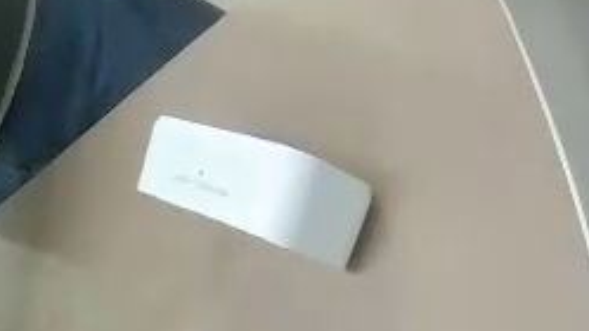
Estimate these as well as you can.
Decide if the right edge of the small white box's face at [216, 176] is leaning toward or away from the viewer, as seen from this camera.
toward
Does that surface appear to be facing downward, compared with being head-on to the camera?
no
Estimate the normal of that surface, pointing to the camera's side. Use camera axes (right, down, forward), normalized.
x=-0.66, y=-0.31, z=-0.68
